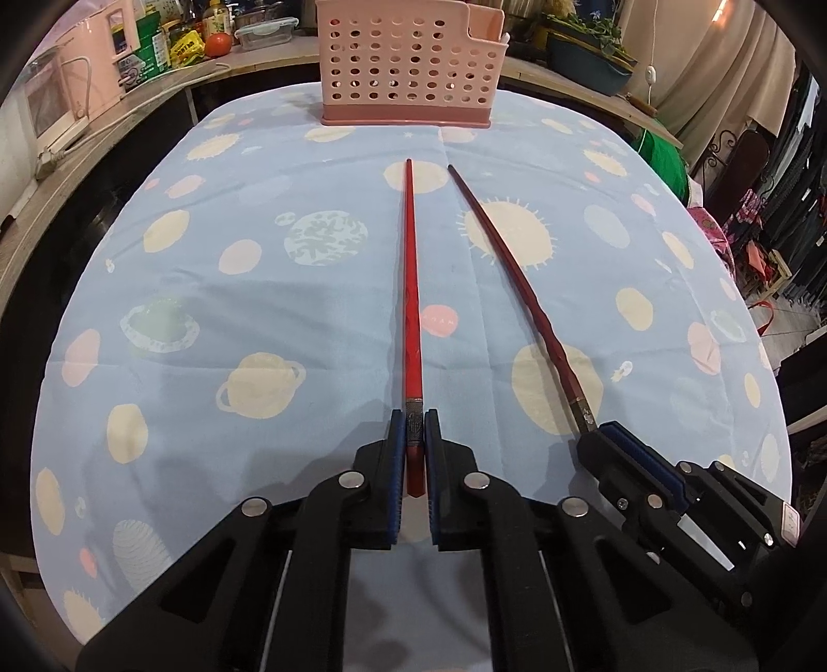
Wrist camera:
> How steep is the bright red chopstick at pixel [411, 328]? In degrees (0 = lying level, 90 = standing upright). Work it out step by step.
Ends: upper [407, 158]; lower [416, 497]
Axis, lower to upper (right, down, forward): (-0.02, -0.85, 0.52)
Up: (0.08, -0.48, -0.87)
Result: 3 degrees.
